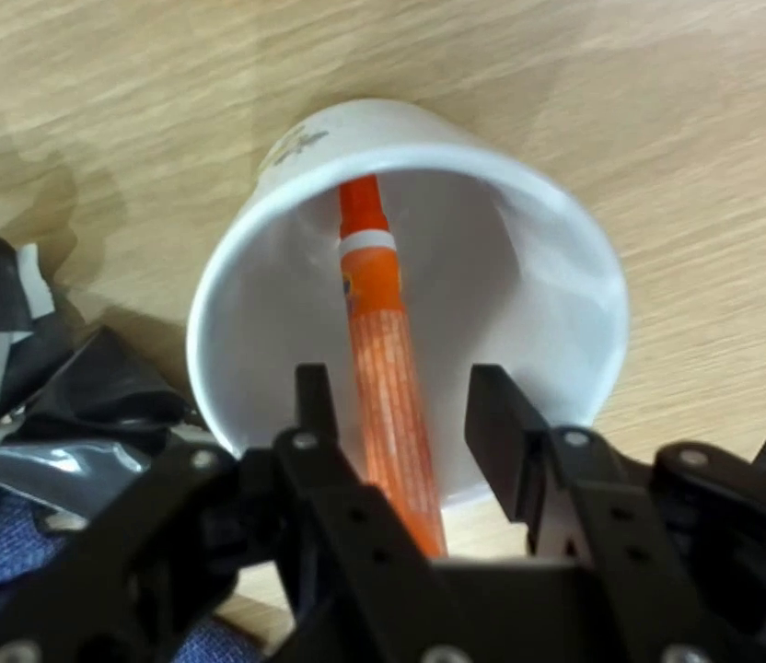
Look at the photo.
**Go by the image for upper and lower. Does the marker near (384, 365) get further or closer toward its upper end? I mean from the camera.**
further

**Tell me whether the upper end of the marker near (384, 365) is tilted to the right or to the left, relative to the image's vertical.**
to the left

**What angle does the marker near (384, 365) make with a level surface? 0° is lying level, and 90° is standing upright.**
54 degrees

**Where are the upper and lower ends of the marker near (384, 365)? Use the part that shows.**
(353, 178) and (418, 559)

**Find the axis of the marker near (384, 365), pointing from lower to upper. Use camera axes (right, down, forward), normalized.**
x=-0.16, y=-0.91, z=0.38

